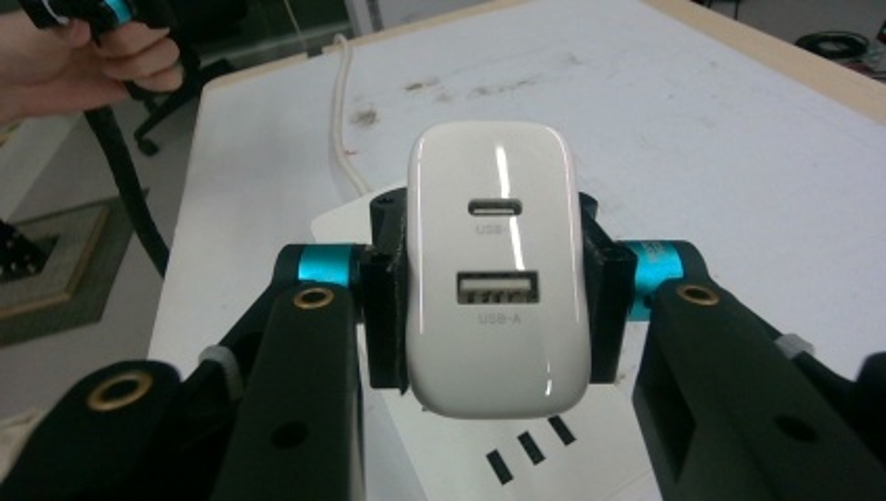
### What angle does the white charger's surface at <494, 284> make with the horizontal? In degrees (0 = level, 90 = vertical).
31 deg.

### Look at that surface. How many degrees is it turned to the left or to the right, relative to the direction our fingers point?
3 deg to the left.

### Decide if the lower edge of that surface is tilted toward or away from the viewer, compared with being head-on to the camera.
Toward the viewer.

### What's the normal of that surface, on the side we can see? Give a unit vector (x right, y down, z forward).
[-0.04, -0.22, -0.98]

